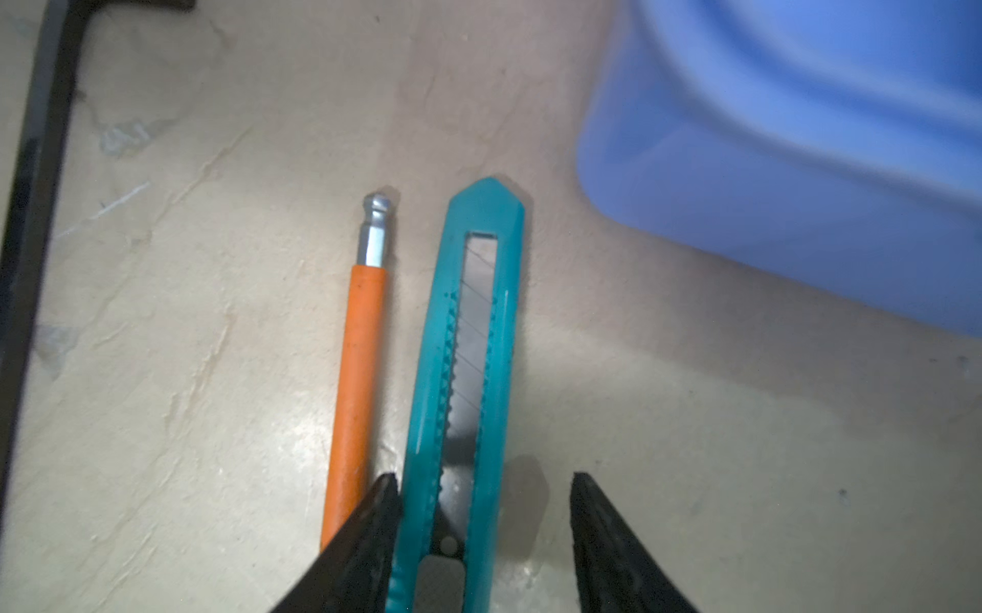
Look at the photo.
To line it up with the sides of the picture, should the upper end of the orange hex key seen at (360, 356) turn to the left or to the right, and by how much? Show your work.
Ends: upper (380, 193); lower (337, 548)
Result: turn it 7 degrees left
